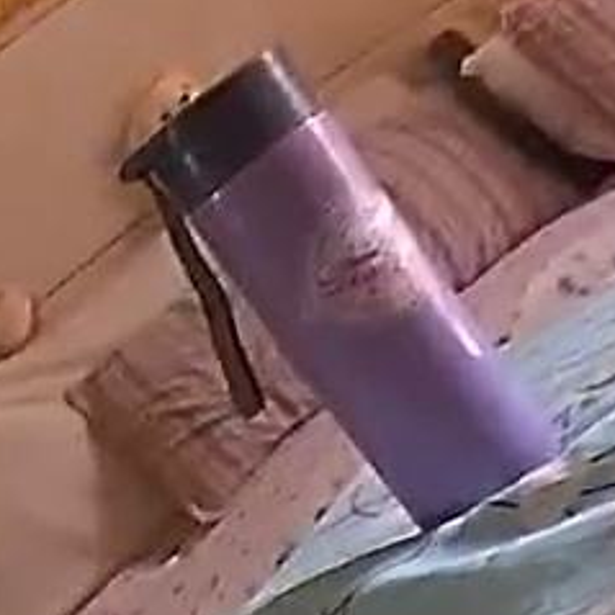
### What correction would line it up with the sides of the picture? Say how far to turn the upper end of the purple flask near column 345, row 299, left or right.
Turn it 38 degrees right

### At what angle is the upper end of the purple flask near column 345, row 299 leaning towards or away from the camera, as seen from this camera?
1 degree towards

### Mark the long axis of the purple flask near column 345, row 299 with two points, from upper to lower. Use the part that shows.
column 189, row 97 and column 508, row 499

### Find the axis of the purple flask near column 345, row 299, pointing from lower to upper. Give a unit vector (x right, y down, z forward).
(-0.64, -0.77, 0.00)

